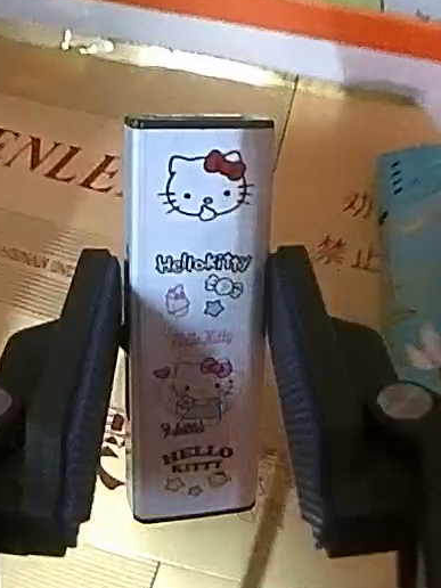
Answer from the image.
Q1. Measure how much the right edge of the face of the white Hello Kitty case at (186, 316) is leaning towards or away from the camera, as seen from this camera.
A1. 5 degrees away.

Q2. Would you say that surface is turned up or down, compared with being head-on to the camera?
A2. Down.

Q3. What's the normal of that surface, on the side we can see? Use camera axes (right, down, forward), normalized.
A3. [0.13, 0.25, -0.96]

